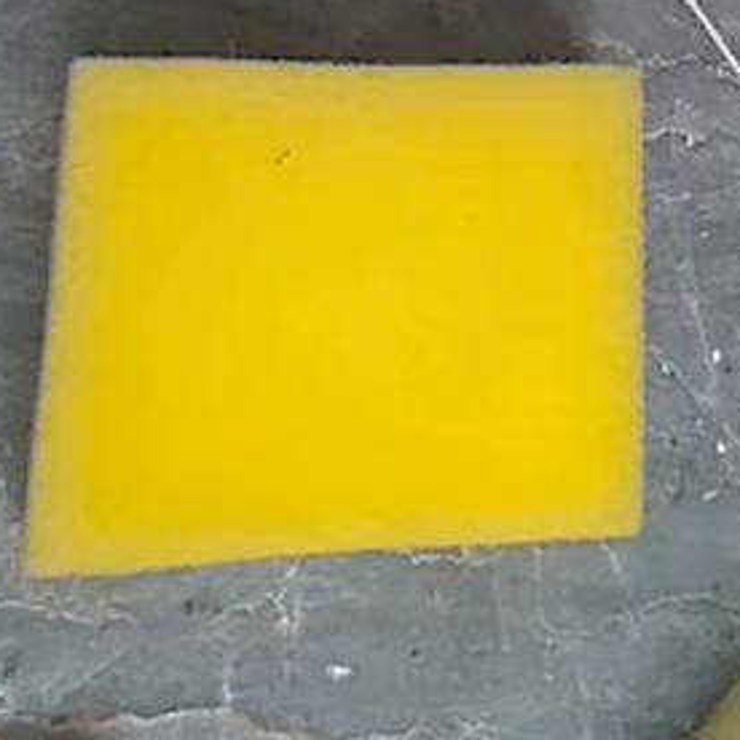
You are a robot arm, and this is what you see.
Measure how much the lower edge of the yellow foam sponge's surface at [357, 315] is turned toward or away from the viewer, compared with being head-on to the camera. away by 3°
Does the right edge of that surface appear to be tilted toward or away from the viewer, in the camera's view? away
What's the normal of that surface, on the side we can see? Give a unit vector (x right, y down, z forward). [0.21, 0.08, -0.98]
